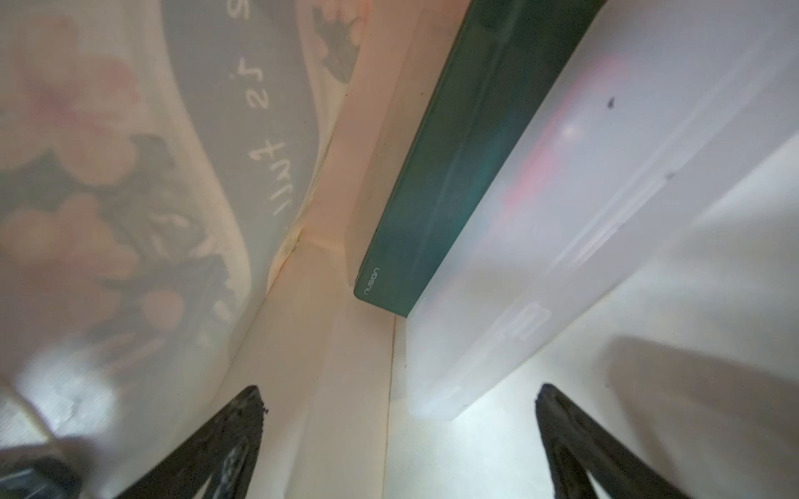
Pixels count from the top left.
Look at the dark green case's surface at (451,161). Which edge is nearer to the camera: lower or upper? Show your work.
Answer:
Normal (right, down, forward): (-0.07, 0.56, -0.83)
Result: the upper edge
